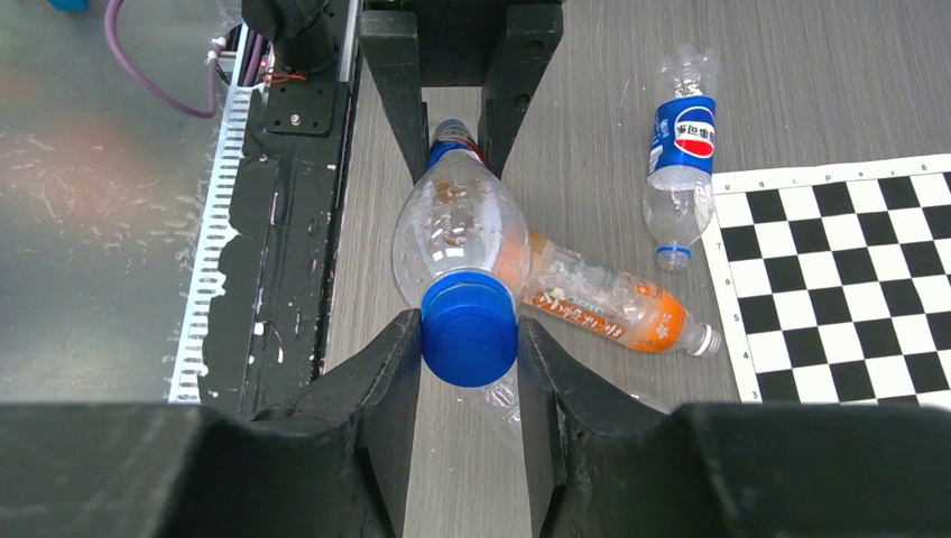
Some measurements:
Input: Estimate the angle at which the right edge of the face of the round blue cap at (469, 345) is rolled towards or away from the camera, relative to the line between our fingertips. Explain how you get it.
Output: Normal (right, down, forward): [0.04, 0.26, -0.97]
Line between the fingertips: [1.00, 0.01, 0.00]
Result: 3° away from the camera
